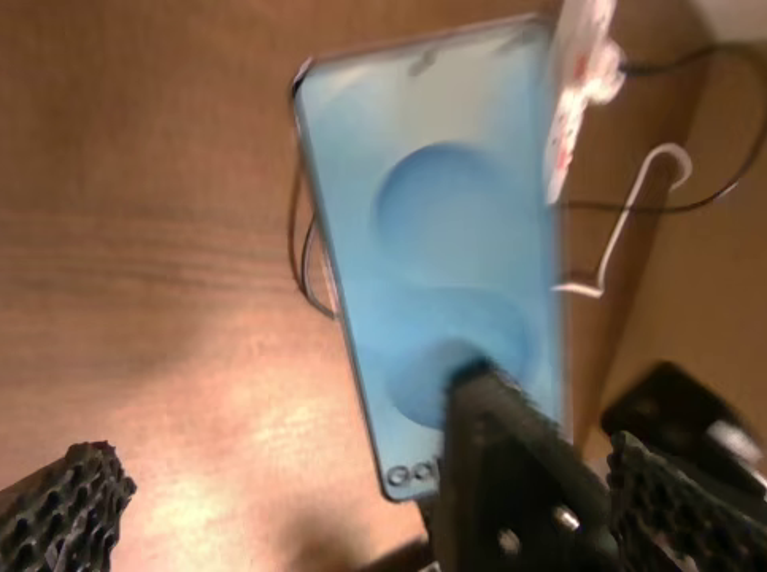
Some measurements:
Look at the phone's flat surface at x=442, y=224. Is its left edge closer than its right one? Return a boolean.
True

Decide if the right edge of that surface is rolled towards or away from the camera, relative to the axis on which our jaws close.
Away.

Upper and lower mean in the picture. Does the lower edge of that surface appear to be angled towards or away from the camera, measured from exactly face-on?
Away.

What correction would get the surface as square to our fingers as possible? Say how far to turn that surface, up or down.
Turn it down by 3 degrees.

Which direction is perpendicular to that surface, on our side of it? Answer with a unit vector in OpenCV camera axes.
(0.18, 0.39, -0.90)

